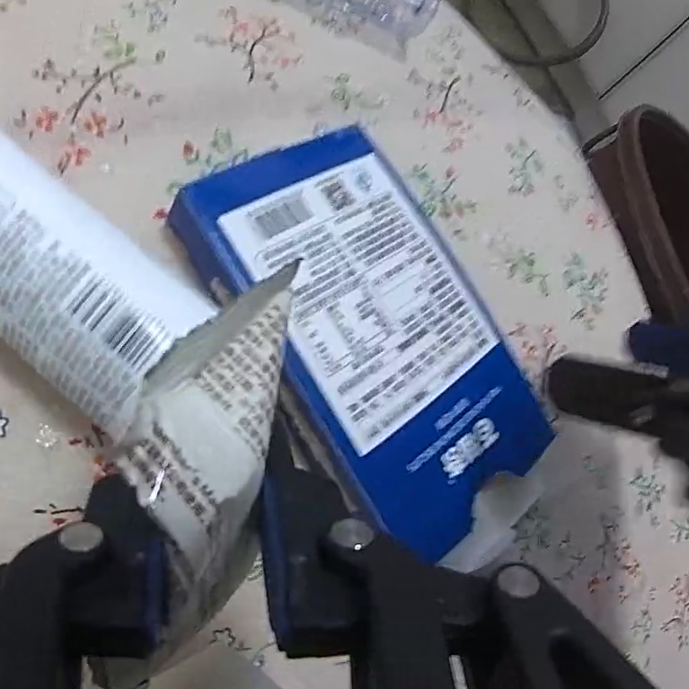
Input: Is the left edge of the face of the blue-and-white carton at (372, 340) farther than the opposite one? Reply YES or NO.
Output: NO
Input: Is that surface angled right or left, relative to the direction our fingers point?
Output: right
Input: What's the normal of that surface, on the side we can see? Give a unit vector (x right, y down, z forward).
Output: (0.46, -0.26, -0.85)
